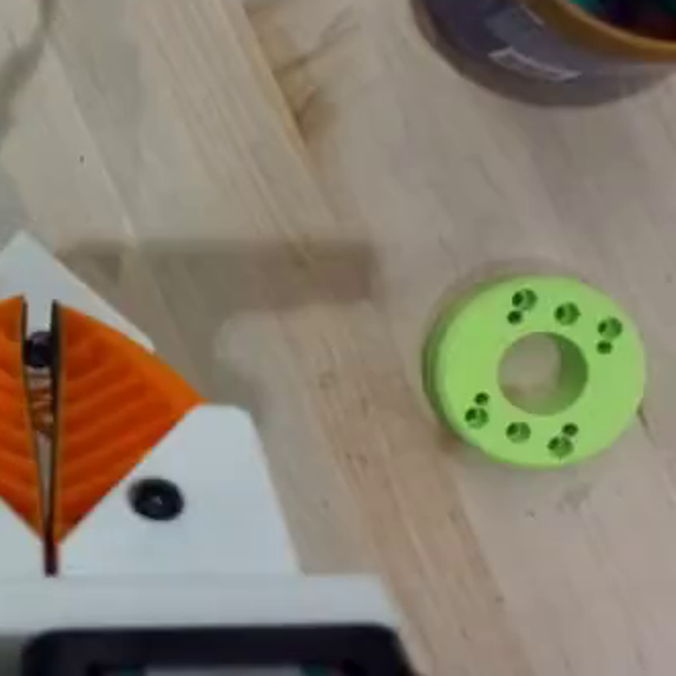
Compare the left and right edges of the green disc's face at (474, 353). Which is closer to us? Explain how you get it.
Normal (right, down, forward): [0.25, 0.12, -0.96]
Result: left
